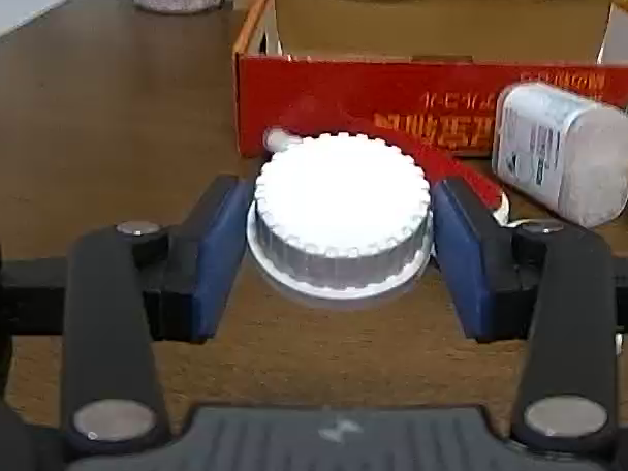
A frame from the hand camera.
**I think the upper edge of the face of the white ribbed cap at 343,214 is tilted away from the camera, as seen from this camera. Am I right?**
Yep.

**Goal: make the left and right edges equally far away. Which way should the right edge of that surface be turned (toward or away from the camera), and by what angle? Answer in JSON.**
{"turn": "away", "degrees": 4}

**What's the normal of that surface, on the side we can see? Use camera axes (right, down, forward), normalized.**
[-0.08, -0.67, -0.74]

